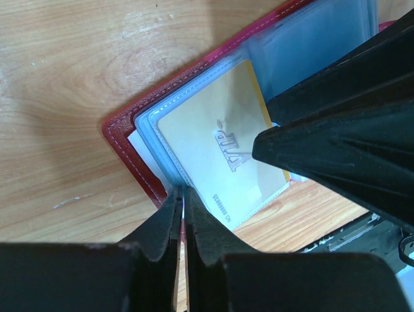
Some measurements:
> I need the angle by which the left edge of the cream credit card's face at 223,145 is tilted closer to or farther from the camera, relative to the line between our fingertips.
Closer by 23°
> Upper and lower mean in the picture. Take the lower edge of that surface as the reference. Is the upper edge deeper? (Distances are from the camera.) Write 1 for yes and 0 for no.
0
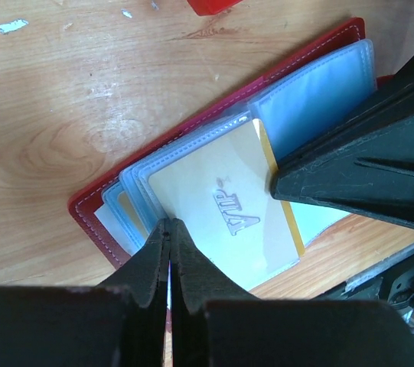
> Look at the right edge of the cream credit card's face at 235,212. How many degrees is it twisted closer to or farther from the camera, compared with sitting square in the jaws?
Farther by 16°
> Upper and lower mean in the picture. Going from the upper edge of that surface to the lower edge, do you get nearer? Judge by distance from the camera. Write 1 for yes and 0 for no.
0
